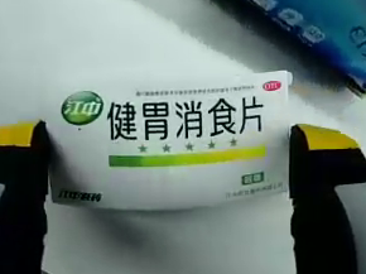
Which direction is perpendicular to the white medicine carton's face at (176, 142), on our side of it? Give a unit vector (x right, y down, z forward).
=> (0.05, 0.11, -0.99)
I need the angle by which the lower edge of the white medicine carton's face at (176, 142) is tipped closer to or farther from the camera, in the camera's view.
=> 8 degrees farther
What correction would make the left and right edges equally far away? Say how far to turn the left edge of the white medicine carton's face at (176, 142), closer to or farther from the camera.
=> turn it 2 degrees farther from the camera
